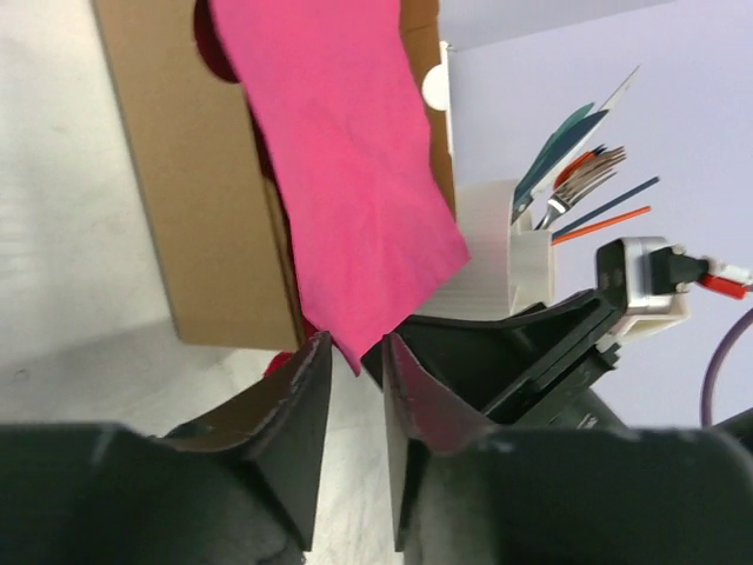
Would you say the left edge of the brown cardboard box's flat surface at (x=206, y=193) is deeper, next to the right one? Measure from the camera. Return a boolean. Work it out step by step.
Normal (right, down, forward): (-0.44, 0.30, -0.85)
Result: true
